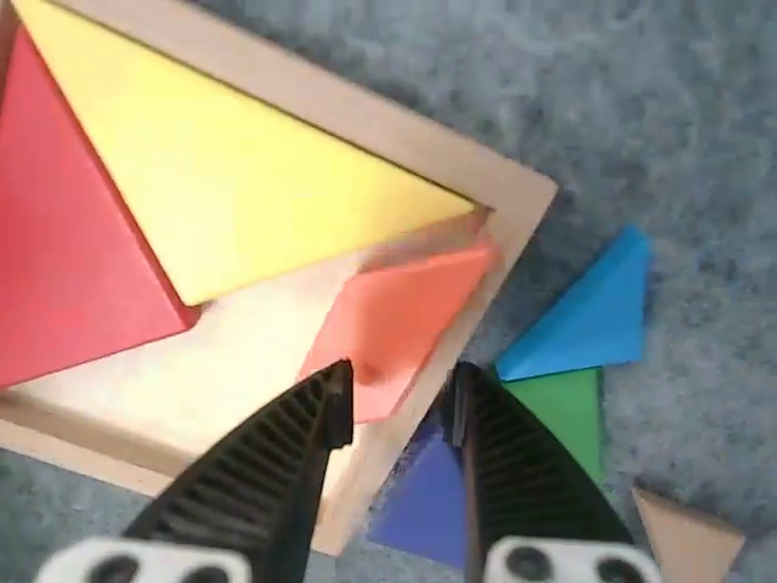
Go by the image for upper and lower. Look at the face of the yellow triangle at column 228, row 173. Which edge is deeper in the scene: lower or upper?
lower
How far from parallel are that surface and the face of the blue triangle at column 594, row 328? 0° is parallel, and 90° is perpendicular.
4 degrees
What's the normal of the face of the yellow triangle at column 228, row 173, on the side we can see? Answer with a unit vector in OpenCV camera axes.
[-0.03, 0.39, -0.92]
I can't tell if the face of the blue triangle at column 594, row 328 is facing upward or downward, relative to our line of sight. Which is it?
down
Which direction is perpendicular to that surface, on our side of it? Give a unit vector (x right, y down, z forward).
[-0.04, 0.45, -0.89]
